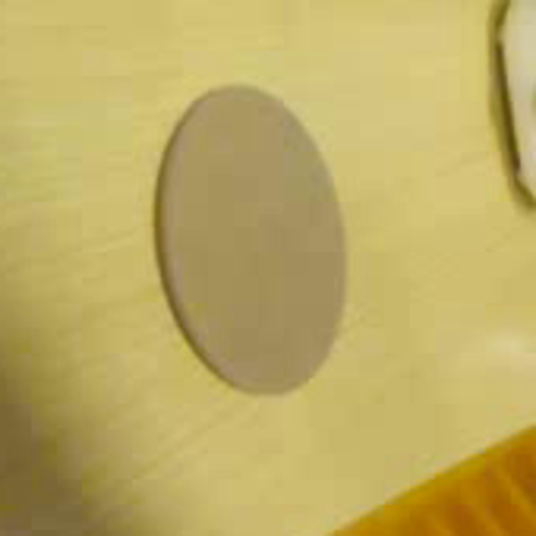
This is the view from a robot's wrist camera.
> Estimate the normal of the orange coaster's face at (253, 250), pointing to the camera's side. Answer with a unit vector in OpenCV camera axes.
(0.85, -0.06, -0.52)
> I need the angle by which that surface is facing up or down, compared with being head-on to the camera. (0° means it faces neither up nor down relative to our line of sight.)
7 degrees up.
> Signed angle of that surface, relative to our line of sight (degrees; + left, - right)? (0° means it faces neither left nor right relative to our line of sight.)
-58
